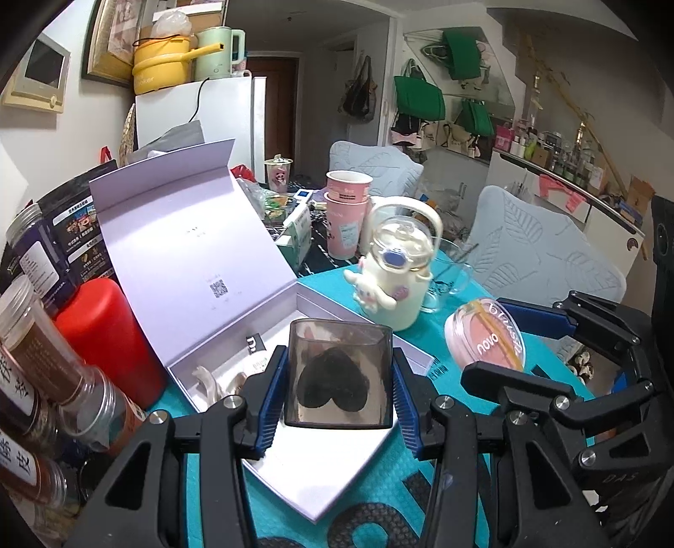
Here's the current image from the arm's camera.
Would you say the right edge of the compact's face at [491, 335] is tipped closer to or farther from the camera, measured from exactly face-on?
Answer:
Farther from the camera.
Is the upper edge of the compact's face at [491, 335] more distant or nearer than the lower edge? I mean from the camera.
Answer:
More distant.
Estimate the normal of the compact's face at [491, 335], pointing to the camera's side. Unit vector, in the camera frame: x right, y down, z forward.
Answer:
x=0.26, y=-0.61, z=-0.75
